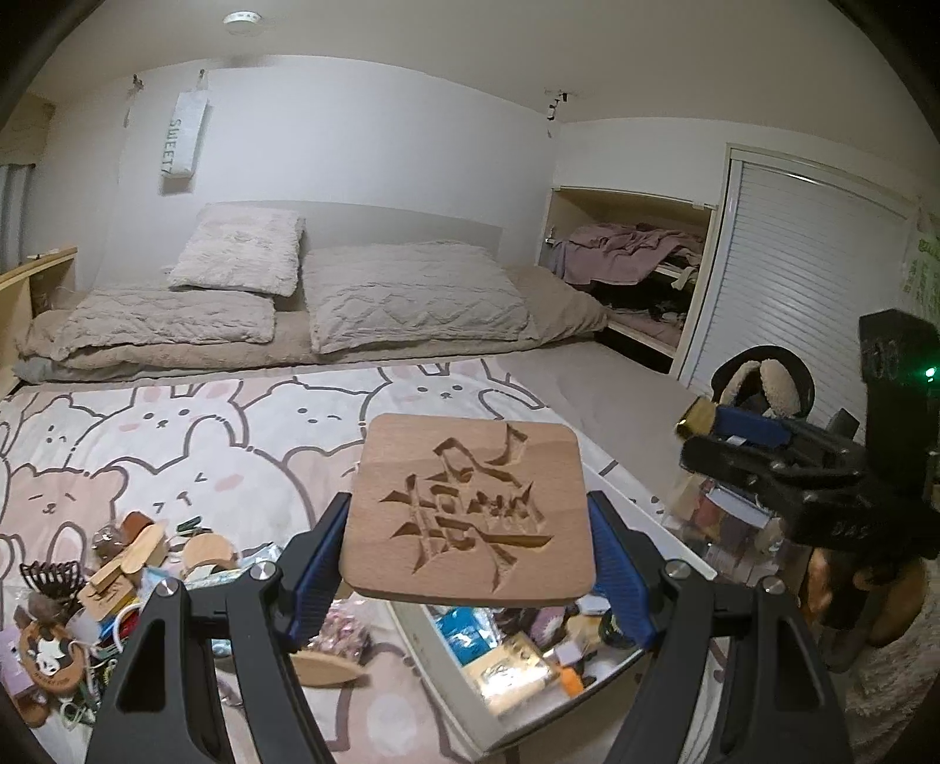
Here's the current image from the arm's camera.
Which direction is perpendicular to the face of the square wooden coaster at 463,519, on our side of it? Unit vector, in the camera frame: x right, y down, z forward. (0.08, -0.69, -0.72)
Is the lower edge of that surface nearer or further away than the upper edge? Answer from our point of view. nearer
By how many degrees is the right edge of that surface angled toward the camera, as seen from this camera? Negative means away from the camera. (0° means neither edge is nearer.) -4
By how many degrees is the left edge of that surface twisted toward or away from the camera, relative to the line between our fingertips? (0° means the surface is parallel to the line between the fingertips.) 4° toward the camera
